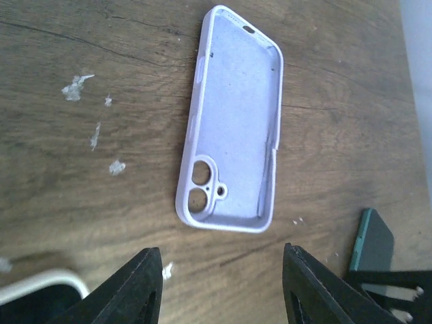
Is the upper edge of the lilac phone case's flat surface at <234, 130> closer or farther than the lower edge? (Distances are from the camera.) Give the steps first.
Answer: Normal (right, down, forward): x=0.58, y=-0.10, z=-0.81
Result: Farther.
